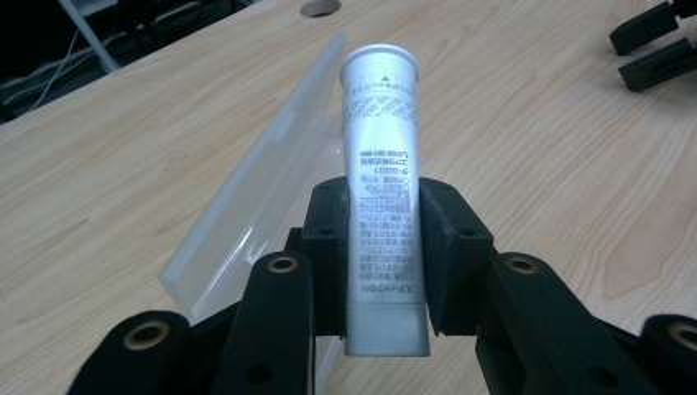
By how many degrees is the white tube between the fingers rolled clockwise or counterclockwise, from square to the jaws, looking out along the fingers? 0 deg.
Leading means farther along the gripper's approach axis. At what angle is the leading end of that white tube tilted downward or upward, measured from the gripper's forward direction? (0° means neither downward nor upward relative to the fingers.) 51 deg upward.
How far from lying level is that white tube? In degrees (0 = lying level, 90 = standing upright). 16 deg.
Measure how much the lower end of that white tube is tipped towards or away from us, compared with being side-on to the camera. 26 deg towards us.
